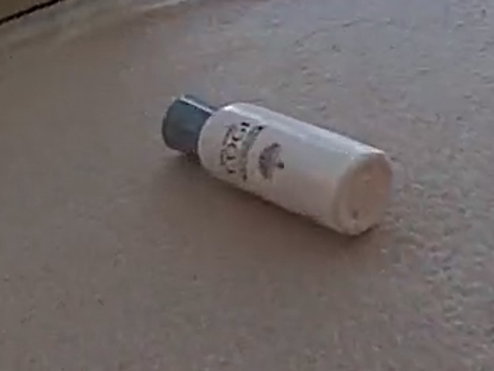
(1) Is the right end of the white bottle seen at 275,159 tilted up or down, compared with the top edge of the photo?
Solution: down
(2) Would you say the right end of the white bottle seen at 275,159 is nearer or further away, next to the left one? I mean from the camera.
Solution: nearer
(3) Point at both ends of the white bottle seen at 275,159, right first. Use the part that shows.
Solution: 385,208 and 165,113
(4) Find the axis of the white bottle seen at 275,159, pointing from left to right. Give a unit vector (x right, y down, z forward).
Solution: x=0.67, y=0.33, z=-0.67
